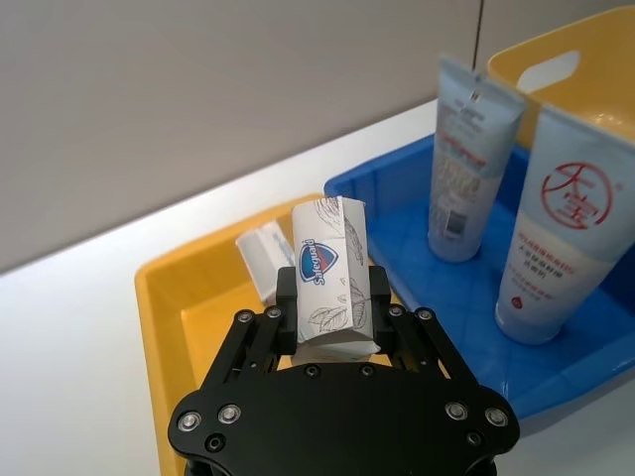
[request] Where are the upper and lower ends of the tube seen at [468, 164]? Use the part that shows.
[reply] [487, 56] and [450, 261]
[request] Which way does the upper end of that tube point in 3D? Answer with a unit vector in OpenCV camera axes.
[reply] (-0.16, -0.61, -0.78)
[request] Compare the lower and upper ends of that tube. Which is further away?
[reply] Lower
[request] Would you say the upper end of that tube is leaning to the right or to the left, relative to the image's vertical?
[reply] Right
